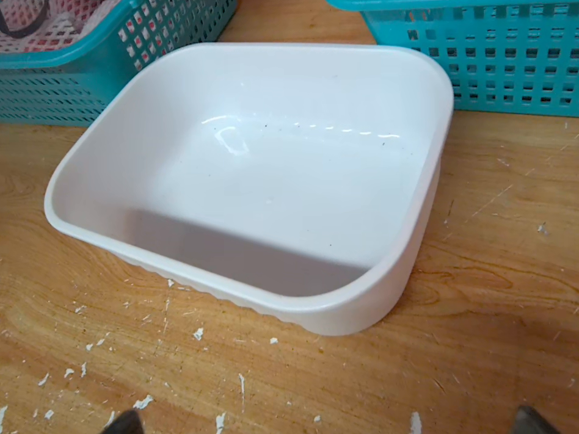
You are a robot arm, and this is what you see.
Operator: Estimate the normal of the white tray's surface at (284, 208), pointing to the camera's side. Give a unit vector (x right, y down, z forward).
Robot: x=-0.34, y=-0.54, z=-0.77
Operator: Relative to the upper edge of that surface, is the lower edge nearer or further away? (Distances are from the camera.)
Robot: nearer
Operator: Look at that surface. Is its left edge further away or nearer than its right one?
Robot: further away
